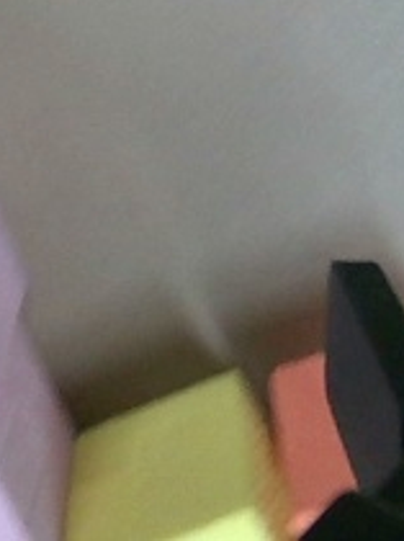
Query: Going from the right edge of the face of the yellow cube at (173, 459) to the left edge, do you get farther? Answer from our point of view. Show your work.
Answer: Normal (right, down, forward): x=-0.42, y=-0.76, z=-0.49
Result: yes
